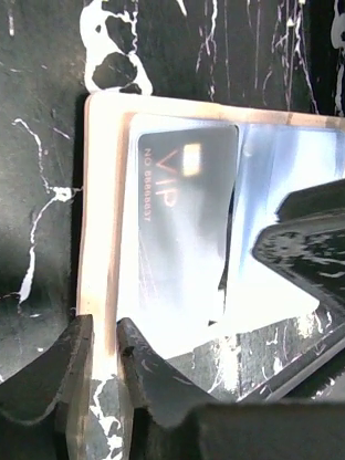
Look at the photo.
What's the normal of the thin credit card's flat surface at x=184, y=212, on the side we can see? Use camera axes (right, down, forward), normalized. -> (0.66, 0.21, -0.72)
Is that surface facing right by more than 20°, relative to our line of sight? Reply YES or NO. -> YES
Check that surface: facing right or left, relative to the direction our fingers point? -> Right
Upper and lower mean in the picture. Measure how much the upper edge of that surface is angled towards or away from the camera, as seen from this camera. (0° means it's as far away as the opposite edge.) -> Towards by 14°
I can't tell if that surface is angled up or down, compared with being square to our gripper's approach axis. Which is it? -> Up
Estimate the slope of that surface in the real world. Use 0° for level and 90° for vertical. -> 1°
